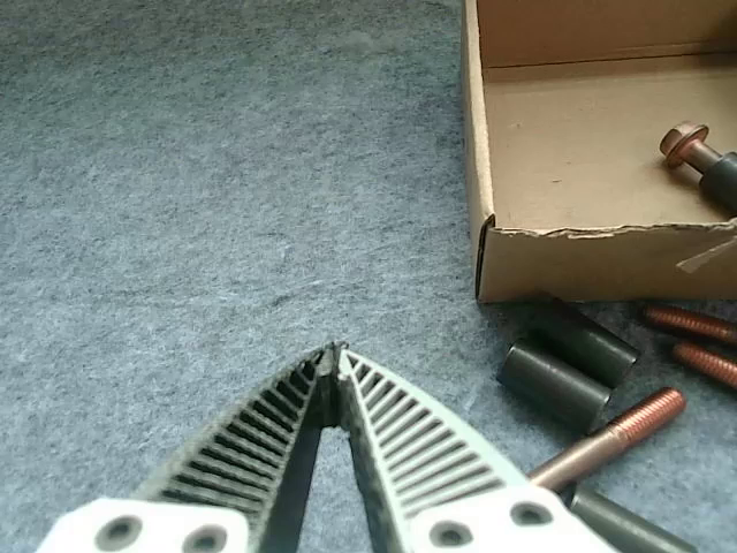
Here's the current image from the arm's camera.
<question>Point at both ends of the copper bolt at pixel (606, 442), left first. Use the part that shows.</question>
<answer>(535, 487) and (682, 395)</answer>
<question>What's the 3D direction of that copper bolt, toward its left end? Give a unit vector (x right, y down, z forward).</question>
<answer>[-0.88, 0.43, -0.21]</answer>
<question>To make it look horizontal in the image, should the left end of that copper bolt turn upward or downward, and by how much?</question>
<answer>Turn it 32° upward</answer>
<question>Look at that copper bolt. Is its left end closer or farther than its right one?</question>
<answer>Closer</answer>
